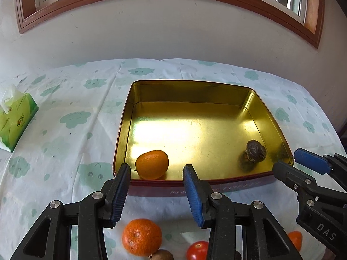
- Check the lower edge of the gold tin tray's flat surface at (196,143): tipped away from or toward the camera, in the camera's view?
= Toward.
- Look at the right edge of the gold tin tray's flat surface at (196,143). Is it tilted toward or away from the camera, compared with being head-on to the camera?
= Away.
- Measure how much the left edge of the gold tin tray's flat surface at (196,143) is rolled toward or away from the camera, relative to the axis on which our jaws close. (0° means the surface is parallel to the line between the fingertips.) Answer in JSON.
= {"direction": "away", "degrees": 1}
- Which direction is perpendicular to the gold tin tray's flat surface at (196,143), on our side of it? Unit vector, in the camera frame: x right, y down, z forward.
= x=0.09, y=-0.64, z=-0.76
